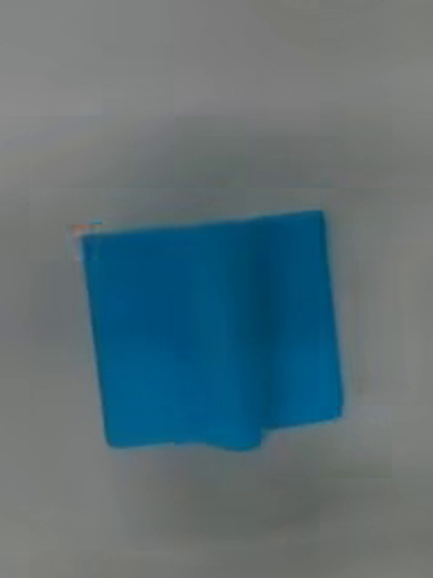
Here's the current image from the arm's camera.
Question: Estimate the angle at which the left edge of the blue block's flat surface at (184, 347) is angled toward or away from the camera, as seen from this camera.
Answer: Toward by 5 degrees

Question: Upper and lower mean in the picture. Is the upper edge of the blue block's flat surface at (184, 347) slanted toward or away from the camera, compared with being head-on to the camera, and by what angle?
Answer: Toward by 4 degrees

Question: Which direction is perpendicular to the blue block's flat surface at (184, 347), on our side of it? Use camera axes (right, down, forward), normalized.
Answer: [0.13, 0.00, -0.99]

